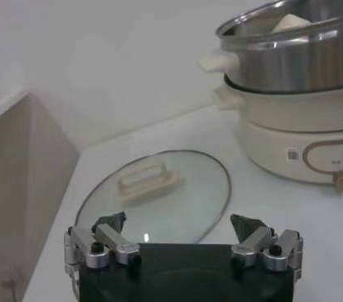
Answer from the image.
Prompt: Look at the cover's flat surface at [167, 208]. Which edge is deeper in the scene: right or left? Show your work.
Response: Normal (right, down, forward): x=-0.29, y=-0.81, z=-0.52
Result: The left edge

